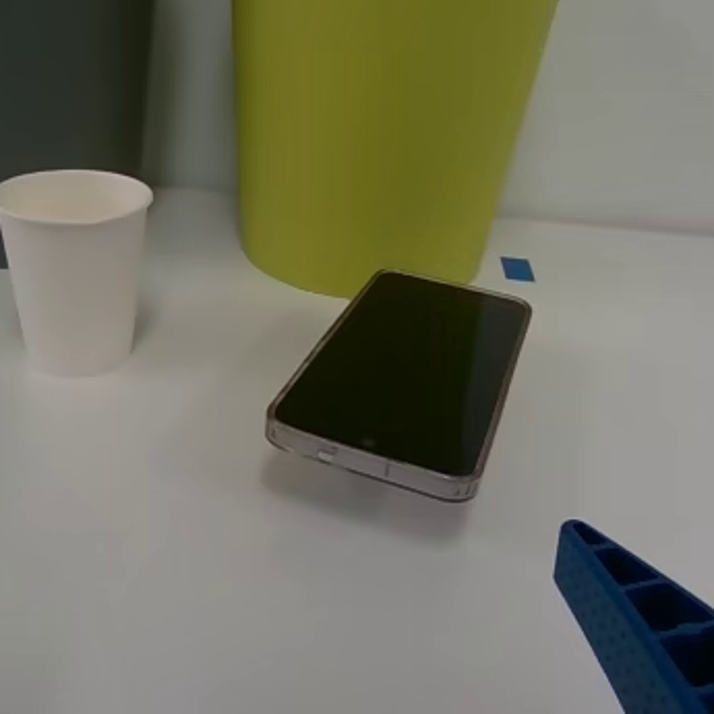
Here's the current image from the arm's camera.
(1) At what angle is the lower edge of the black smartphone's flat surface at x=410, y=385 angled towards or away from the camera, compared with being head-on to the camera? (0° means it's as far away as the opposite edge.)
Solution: Towards the camera by 58 deg.
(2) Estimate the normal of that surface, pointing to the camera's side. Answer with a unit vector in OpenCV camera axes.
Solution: [0.13, -0.86, -0.50]
